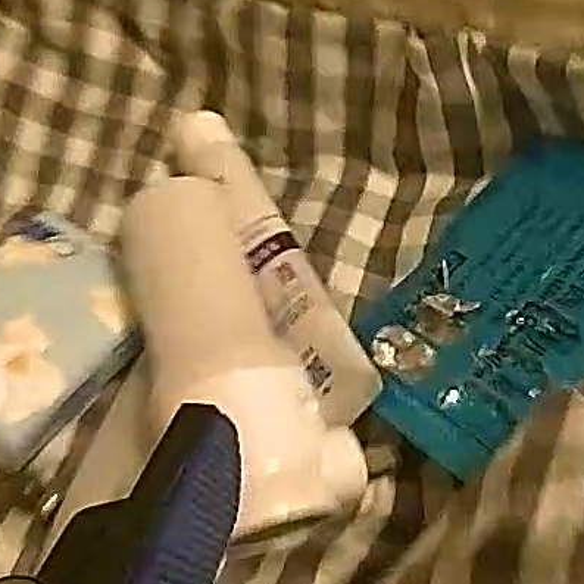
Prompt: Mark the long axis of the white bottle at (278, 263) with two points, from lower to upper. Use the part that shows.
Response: (366, 415) and (195, 108)

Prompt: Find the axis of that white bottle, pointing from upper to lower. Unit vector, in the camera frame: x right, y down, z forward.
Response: [0.42, 0.75, -0.51]

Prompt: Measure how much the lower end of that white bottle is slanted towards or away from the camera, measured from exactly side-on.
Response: 34° towards the camera.

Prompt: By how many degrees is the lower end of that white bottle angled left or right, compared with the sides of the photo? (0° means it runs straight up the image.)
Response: 29° right.

